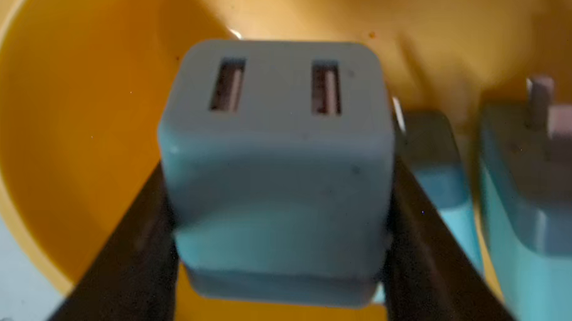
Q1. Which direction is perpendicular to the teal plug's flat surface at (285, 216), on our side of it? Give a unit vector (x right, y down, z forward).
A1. (-0.05, 0.72, -0.69)

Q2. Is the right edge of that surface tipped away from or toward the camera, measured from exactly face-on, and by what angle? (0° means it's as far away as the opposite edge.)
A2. 5° toward

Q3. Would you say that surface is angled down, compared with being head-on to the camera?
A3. yes

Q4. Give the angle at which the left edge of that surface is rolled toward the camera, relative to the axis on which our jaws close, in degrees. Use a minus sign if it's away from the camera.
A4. -3

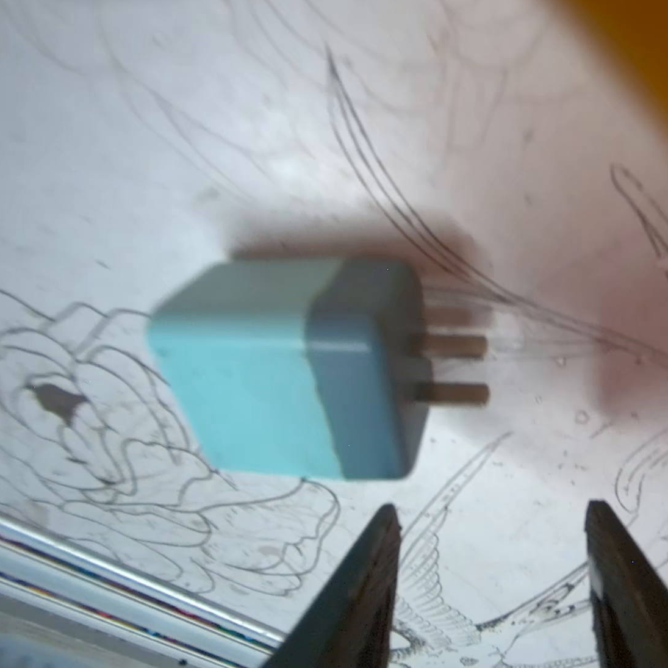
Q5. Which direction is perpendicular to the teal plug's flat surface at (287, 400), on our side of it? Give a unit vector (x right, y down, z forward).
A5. (-0.37, 0.54, -0.76)

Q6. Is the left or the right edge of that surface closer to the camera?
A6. right

